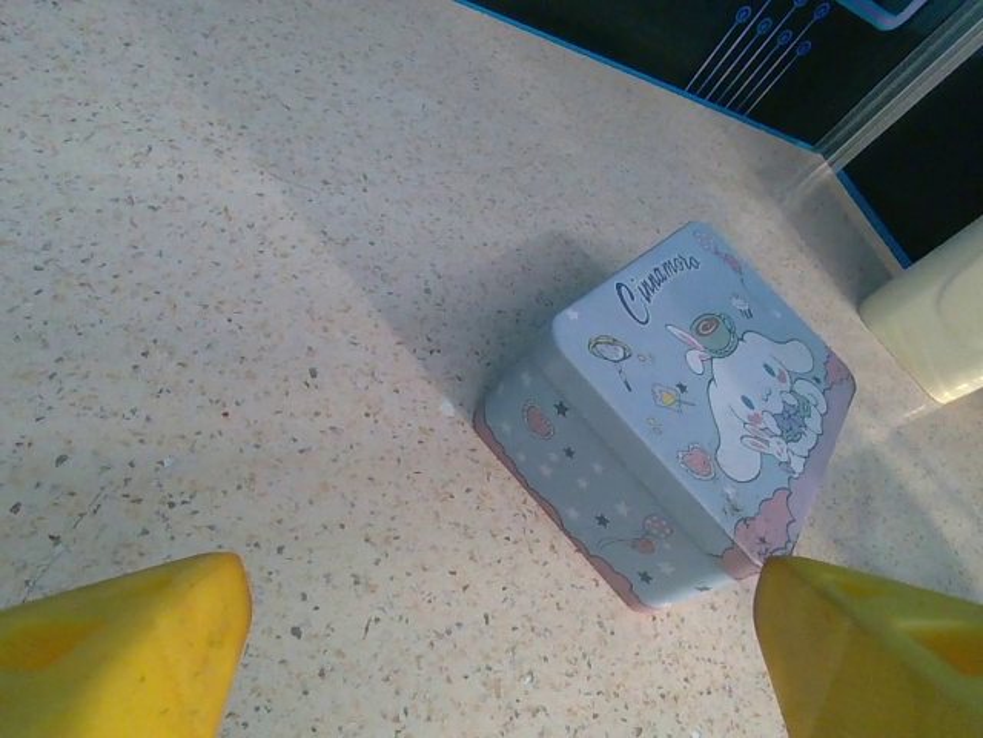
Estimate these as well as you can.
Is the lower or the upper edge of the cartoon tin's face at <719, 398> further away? upper
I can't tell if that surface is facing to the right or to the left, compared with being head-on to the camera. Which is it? right
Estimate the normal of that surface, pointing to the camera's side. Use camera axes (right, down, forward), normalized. (0.46, -0.53, -0.72)
